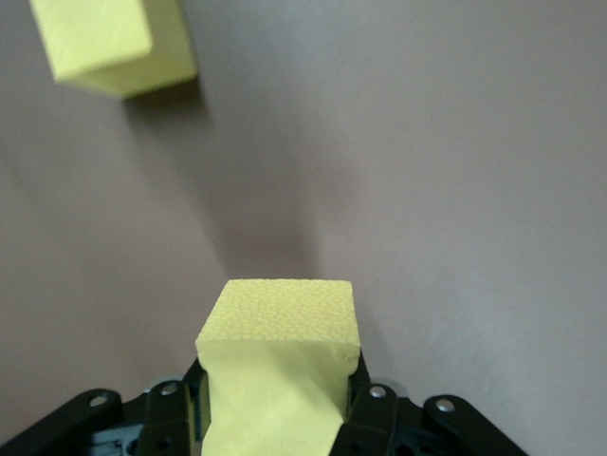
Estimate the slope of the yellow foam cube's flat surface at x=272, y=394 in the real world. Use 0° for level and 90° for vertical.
5°

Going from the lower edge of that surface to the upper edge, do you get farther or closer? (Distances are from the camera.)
Closer

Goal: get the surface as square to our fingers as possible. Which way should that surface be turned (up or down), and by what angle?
Turn it 5° up

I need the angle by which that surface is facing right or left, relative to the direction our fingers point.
3° left

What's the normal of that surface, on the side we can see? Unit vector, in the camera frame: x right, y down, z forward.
(-0.06, 0.16, -0.99)

